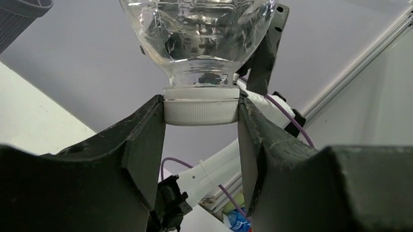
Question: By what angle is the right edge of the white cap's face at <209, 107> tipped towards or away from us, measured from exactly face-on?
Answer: 11 deg away from us.

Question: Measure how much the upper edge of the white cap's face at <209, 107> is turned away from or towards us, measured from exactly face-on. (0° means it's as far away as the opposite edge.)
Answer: 6 deg towards us.

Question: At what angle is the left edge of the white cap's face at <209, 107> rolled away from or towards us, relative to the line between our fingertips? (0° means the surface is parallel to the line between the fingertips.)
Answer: 12 deg towards us.

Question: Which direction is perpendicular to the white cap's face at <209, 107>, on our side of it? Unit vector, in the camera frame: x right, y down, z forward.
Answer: (0.18, 0.12, -0.98)

